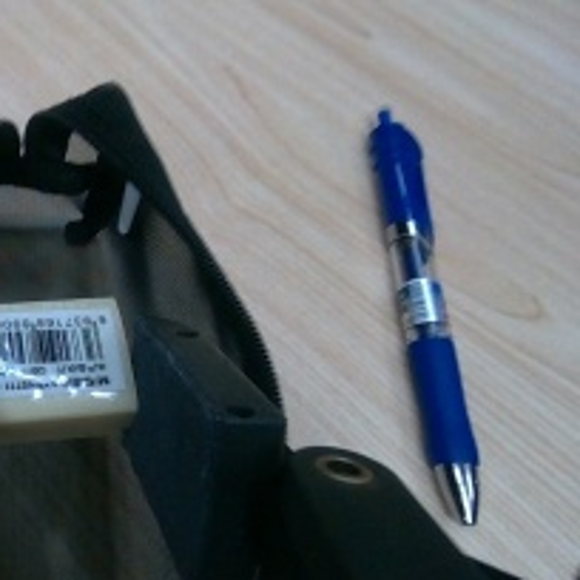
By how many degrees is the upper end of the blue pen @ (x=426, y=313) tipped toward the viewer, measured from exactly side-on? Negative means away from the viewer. -28
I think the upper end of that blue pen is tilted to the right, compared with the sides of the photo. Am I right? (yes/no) no
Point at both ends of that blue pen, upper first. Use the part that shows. (x=389, y=110) and (x=463, y=524)
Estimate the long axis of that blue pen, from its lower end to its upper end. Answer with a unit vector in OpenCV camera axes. [-0.08, -0.87, 0.49]
